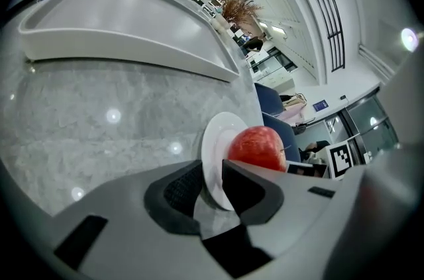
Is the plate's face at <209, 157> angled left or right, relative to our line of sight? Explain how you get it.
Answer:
Normal (right, down, forward): (0.72, -0.21, -0.66)
Result: right
